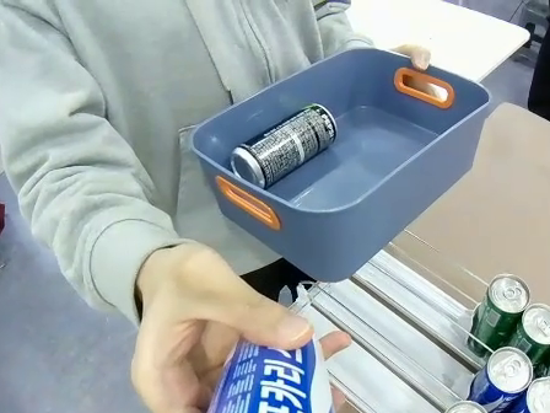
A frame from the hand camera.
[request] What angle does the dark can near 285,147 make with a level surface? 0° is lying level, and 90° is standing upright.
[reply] 4°.
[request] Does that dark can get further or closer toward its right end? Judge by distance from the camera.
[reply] Further.
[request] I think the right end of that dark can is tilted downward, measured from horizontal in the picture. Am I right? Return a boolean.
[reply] False
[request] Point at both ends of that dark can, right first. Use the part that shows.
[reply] 333,118 and 237,177
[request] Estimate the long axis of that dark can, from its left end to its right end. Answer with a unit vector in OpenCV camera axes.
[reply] [0.73, -0.52, 0.44]
